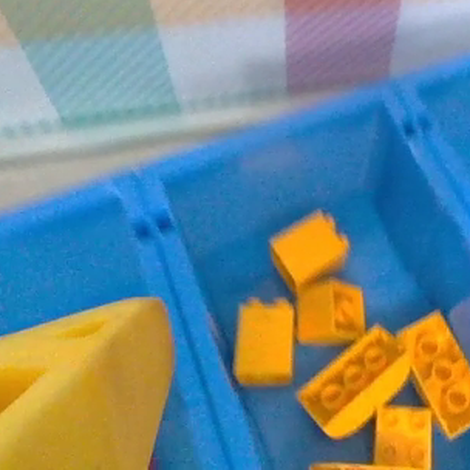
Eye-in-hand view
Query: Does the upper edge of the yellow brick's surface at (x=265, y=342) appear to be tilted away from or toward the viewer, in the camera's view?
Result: Away.
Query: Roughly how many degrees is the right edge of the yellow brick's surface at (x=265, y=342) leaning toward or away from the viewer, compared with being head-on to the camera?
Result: 3° toward.
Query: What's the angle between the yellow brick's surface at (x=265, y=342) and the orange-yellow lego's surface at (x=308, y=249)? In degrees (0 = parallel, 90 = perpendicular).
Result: 3°.
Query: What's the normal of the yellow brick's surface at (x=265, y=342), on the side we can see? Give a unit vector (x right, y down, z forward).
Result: x=-0.09, y=-0.38, z=-0.92
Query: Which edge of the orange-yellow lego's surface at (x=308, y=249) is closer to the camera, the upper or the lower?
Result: Lower.
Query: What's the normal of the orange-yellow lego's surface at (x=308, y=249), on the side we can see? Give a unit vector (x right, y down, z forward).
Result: x=-0.07, y=-0.34, z=-0.94
